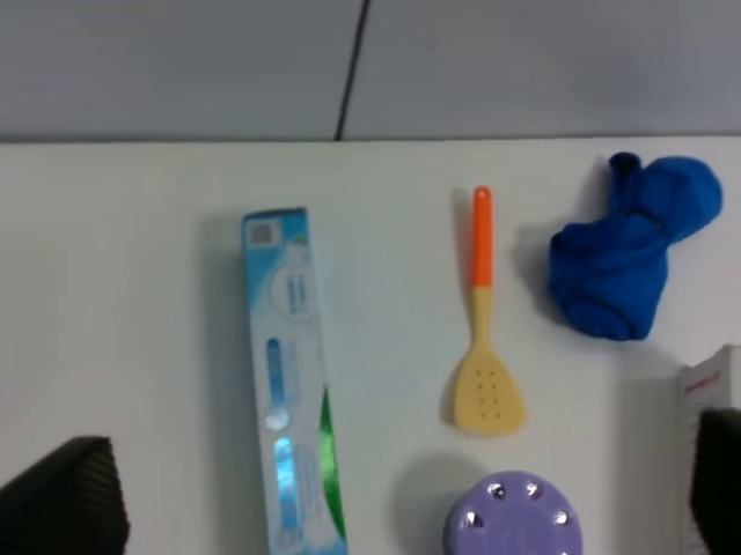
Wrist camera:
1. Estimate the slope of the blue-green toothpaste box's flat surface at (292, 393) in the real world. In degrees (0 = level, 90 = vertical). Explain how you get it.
Normal (right, down, forward): (0.15, -0.32, -0.93)
Up: (0.16, -0.34, -0.93)
Result: 1°
